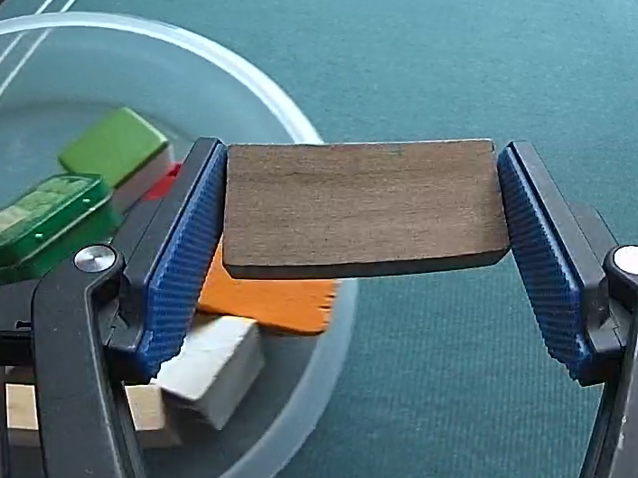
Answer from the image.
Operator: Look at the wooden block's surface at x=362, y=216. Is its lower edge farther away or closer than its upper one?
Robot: closer
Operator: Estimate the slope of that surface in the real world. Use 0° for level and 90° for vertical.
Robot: 17 degrees
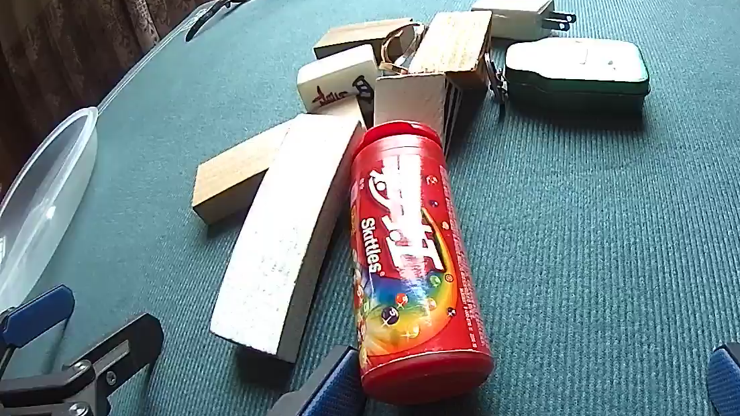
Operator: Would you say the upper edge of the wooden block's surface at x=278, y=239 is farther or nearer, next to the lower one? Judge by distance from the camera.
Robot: farther
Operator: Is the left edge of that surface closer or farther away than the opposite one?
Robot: farther away
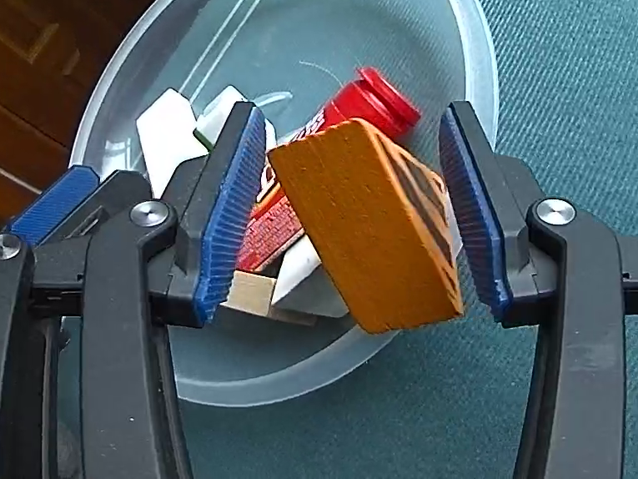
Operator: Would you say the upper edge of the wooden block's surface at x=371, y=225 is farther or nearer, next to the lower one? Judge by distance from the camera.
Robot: nearer
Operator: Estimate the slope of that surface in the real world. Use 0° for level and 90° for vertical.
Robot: 35 degrees
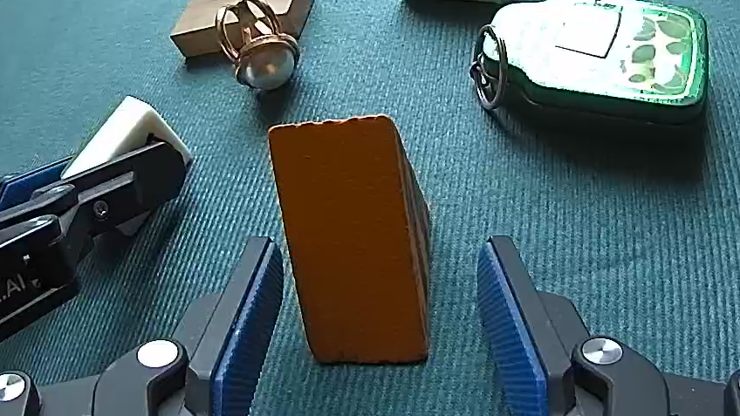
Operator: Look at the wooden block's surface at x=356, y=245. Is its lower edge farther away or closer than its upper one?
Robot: farther away
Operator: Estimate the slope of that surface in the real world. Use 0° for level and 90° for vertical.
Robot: 46 degrees
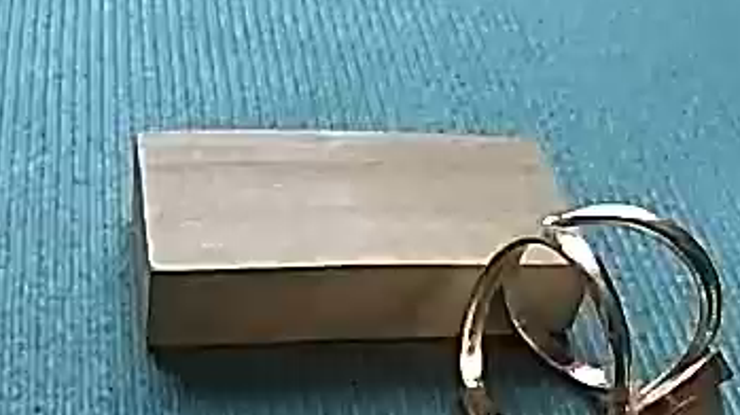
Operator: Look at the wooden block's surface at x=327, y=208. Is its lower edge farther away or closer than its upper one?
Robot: closer
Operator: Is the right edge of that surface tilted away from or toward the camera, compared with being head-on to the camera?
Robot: away from the camera
